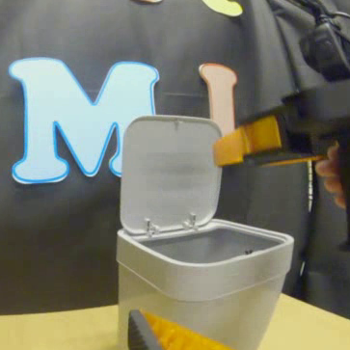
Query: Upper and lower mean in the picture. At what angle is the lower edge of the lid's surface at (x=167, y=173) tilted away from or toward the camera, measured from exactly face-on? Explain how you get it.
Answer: Normal (right, down, forward): x=0.58, y=0.09, z=-0.81
Result: 6° away
